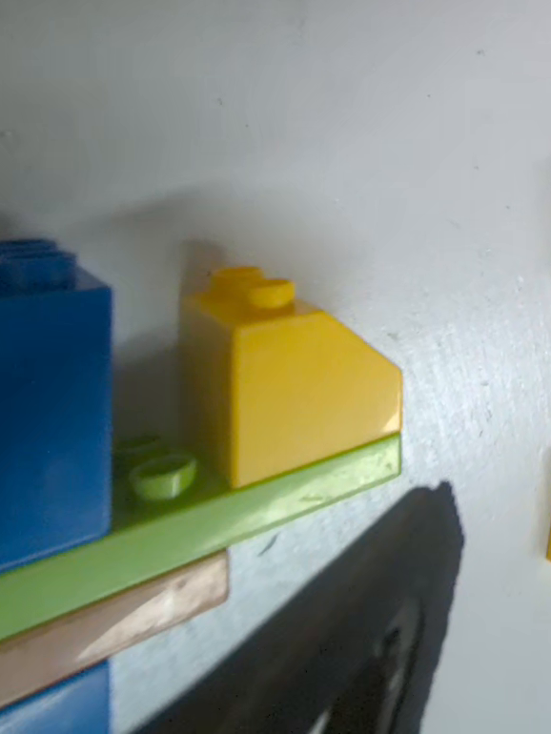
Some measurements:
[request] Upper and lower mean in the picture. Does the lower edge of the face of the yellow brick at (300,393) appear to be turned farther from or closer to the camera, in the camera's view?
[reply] farther from the camera
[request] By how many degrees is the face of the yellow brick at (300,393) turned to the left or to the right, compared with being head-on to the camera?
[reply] to the right by 22 degrees
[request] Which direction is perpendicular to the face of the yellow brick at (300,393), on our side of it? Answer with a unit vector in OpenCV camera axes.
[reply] (0.33, 0.24, -0.91)
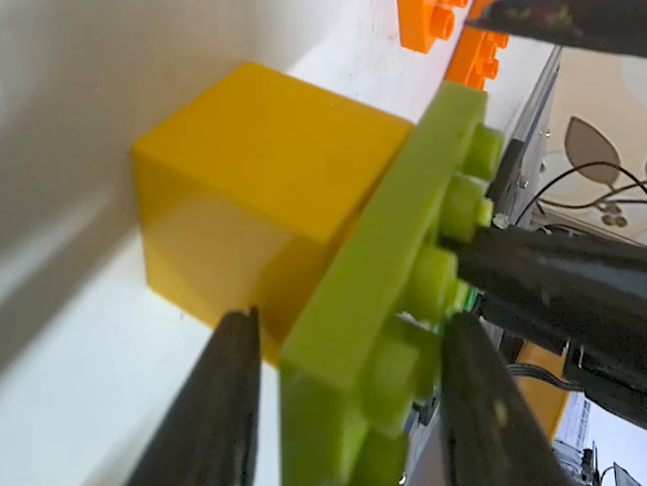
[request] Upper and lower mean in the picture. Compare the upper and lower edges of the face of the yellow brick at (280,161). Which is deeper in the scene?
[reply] the upper edge
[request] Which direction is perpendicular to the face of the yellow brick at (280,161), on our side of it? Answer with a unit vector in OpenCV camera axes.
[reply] (0.04, -0.65, -0.76)
